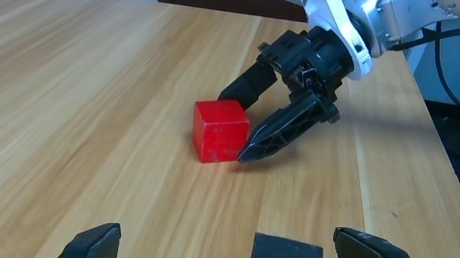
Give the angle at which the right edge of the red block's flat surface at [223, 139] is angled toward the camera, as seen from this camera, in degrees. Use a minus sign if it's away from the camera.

-15

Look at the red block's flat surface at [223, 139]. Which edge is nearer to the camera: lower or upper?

upper

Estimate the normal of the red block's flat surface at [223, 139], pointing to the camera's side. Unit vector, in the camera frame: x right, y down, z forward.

x=0.24, y=0.49, z=-0.84

